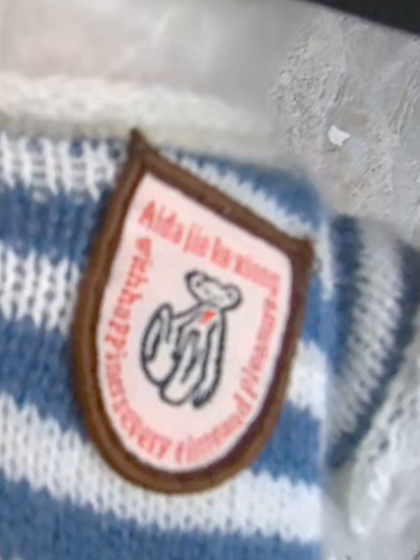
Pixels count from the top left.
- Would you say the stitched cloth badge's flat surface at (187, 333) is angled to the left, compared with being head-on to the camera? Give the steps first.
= Normal (right, down, forward): [0.58, -0.06, -0.81]
Result: No
